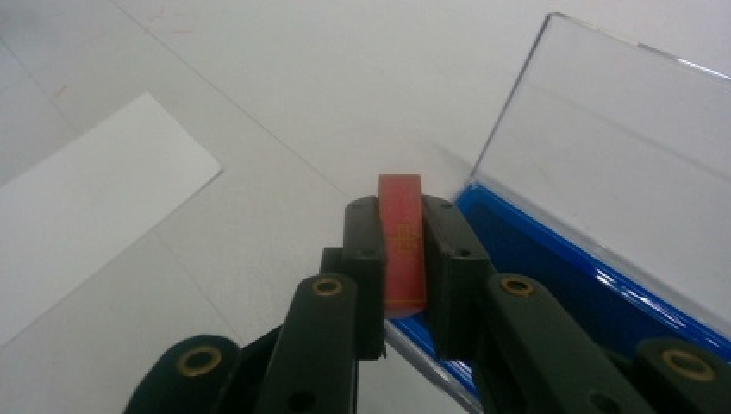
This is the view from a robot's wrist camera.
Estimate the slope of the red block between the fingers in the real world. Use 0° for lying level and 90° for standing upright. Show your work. Ends: lower x=408, y=316; upper x=397, y=173
Axis, upper to lower (right, down, forward): [0.02, 0.87, -0.49]
Up: [-0.10, -0.48, -0.87]
Result: 1 degree.
